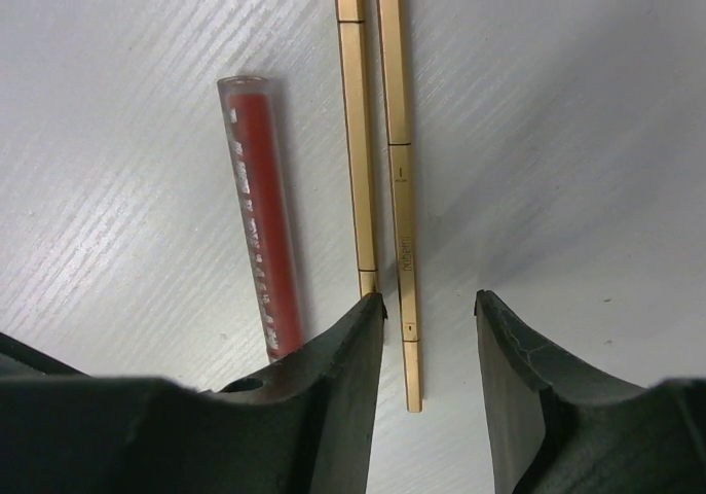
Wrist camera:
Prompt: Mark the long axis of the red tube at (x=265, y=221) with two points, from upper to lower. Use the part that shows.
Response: (x=242, y=76) and (x=287, y=357)

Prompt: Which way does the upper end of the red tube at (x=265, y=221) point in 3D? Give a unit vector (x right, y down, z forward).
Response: x=-0.04, y=-0.86, z=-0.51

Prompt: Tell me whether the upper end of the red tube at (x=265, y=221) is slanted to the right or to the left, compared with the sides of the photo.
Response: to the left

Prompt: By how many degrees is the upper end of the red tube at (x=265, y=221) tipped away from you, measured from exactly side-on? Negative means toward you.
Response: -29

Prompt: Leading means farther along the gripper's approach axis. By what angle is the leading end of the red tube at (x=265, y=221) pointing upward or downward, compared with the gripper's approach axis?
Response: 70° upward

